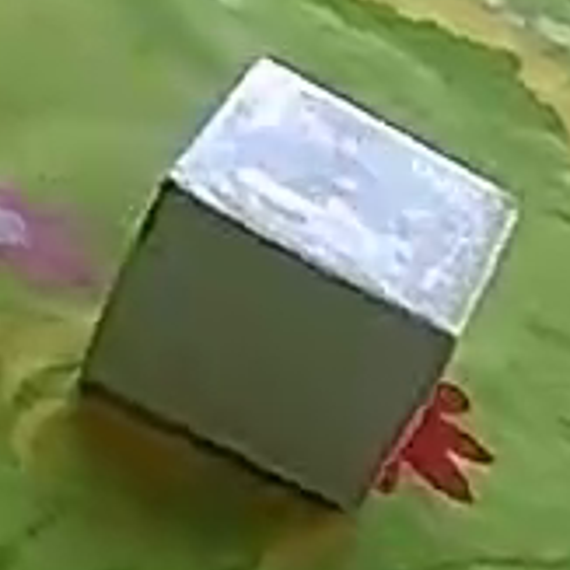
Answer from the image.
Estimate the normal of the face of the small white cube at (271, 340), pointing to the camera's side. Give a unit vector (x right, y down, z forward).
[-0.27, 0.45, -0.85]
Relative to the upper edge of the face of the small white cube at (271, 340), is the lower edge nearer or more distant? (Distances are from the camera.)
More distant.
